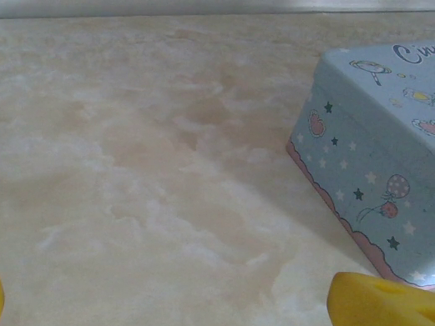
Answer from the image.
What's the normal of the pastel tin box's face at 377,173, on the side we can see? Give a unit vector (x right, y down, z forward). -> [-0.92, 0.19, -0.35]
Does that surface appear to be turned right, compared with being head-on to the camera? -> no
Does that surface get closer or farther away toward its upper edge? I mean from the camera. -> closer
